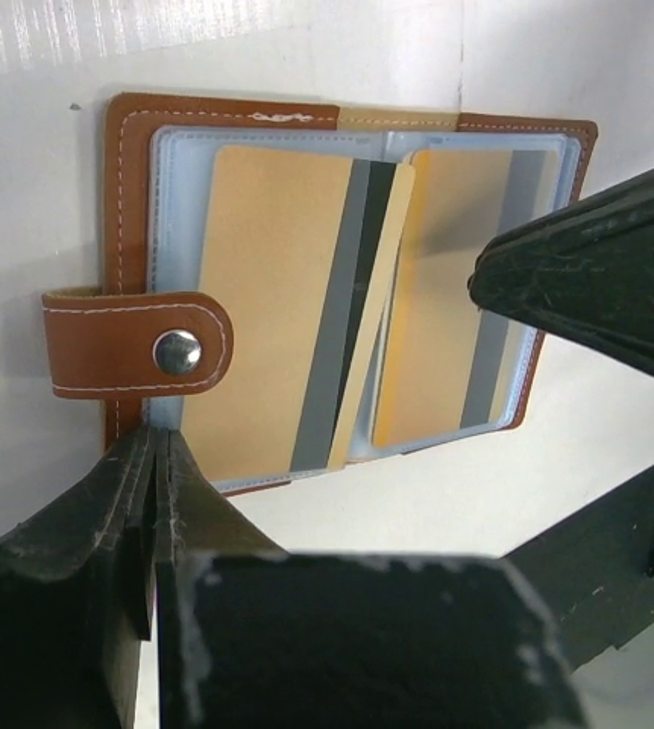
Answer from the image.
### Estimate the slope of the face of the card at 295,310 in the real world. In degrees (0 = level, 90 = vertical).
5°

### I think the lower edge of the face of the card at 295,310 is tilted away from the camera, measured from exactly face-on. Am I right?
Yes

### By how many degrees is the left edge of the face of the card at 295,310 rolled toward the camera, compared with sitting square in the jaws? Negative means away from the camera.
20

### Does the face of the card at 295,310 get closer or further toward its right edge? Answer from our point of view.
Further

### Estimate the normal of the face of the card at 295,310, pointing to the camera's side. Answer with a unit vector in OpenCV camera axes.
x=0.54, y=0.37, z=-0.76

